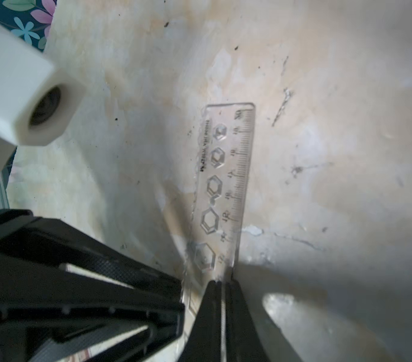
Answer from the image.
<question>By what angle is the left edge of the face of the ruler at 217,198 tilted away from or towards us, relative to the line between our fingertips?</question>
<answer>32° away from us</answer>
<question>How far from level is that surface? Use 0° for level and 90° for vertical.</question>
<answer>0°</answer>
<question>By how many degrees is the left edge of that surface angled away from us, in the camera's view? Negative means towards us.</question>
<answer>33</answer>
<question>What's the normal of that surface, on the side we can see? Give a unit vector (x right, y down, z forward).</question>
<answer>(-0.59, -0.03, -0.80)</answer>
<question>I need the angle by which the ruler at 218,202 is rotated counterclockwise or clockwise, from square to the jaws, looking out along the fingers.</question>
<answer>10° clockwise</answer>
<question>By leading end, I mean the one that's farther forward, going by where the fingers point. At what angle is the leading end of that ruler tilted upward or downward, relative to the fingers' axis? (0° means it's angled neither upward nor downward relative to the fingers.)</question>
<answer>66° upward</answer>
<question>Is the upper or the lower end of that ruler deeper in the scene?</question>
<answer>the lower end</answer>
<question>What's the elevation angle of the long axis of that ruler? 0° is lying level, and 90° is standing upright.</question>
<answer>0°</answer>
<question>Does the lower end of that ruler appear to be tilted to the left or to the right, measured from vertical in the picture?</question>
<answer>to the left</answer>
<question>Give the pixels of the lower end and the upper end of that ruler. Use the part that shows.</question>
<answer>201,316 and 234,100</answer>
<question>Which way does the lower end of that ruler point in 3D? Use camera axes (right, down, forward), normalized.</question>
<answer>(-0.16, 0.98, 0.08)</answer>
